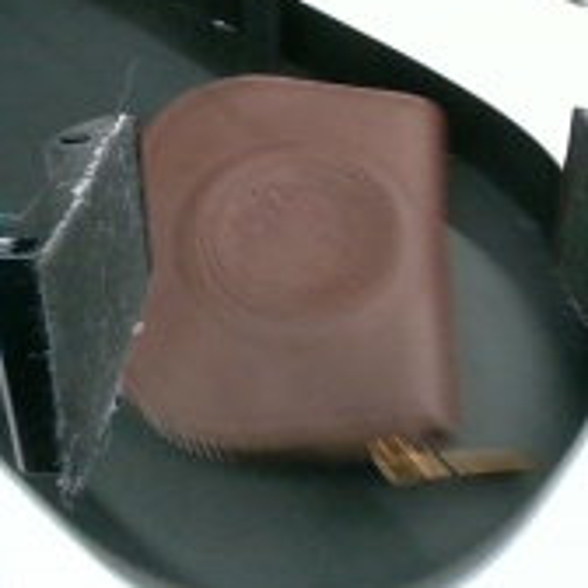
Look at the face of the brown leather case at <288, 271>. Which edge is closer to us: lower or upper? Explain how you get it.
Normal (right, down, forward): (-0.02, -0.49, -0.87)
Result: the lower edge
